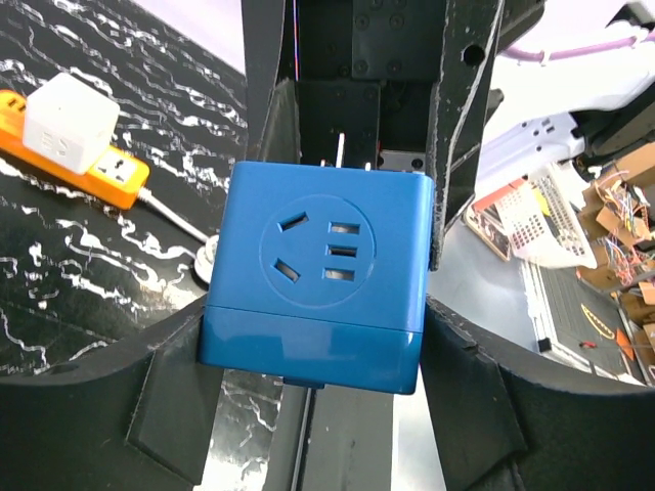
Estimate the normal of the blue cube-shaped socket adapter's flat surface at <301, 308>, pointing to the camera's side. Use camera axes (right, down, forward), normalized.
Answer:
(-0.12, -0.23, -0.97)
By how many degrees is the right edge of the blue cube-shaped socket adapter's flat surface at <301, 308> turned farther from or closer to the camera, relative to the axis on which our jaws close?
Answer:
Closer by 7°
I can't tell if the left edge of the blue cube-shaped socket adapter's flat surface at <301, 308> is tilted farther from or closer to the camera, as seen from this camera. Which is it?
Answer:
Farther
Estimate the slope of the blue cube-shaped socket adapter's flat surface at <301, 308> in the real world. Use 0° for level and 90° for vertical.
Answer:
45°
